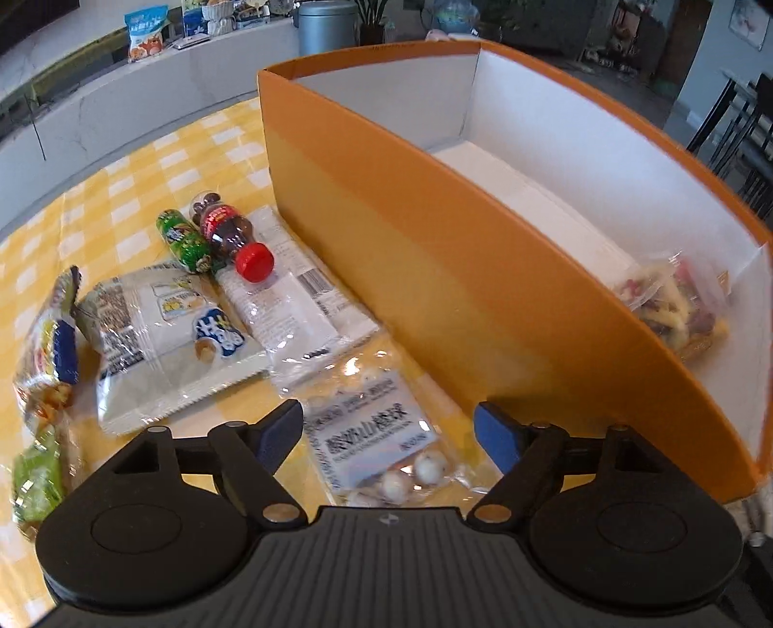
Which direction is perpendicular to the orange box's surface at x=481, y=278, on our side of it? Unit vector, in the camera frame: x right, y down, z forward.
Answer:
x=-0.75, y=0.52, z=-0.41
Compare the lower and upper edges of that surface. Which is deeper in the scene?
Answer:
lower
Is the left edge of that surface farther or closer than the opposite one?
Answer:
farther
